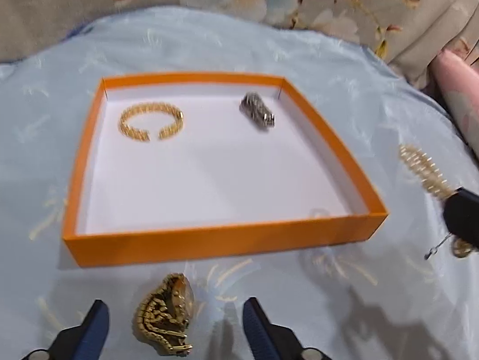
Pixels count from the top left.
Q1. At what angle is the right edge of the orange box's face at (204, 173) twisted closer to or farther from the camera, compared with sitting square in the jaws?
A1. 1° closer to the camera.

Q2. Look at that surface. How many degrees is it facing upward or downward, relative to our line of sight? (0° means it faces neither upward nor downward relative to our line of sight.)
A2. 46° upward.

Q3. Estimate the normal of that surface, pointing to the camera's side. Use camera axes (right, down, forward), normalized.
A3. x=0.19, y=-0.70, z=-0.69

